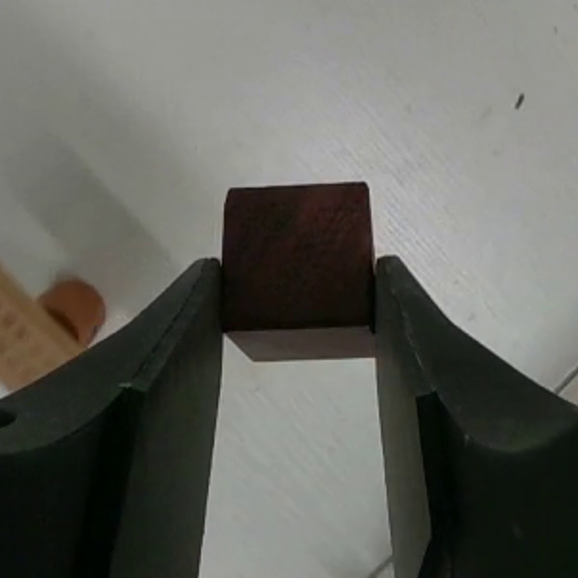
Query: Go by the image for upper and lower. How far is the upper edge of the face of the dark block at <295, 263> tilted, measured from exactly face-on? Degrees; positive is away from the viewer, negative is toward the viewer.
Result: 12
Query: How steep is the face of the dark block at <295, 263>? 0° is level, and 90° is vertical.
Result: 23 deg
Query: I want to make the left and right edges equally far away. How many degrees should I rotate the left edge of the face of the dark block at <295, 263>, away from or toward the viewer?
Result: Turn it 6 deg toward the viewer
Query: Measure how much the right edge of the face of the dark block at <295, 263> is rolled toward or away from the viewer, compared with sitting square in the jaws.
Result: 3 deg toward
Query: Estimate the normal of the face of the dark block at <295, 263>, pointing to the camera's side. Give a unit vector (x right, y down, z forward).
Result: x=-0.12, y=-0.18, z=-0.98
